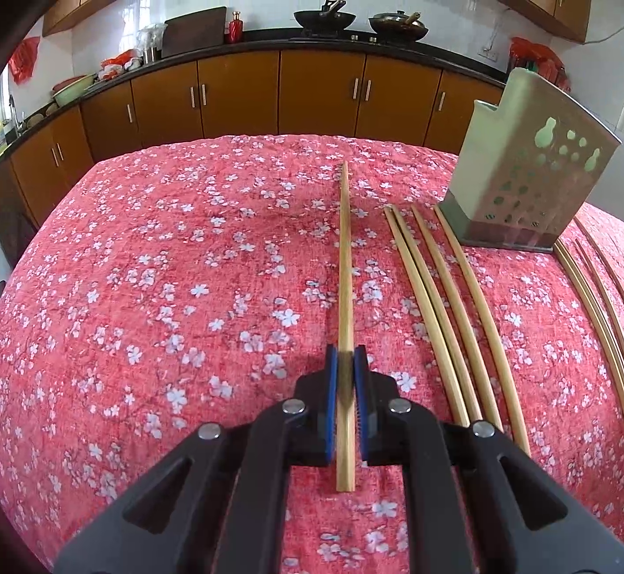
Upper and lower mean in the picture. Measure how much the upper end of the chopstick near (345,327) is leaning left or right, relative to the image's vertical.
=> 0°
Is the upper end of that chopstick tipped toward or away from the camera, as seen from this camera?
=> Away from the camera
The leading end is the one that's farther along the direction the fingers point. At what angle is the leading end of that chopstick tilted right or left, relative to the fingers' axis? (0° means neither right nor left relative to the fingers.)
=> 0°
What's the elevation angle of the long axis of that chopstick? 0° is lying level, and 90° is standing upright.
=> 1°
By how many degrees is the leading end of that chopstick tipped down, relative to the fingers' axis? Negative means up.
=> -36
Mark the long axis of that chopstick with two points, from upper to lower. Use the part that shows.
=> (344,161) and (345,491)
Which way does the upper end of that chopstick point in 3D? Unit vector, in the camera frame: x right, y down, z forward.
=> x=0.07, y=-0.78, z=0.62
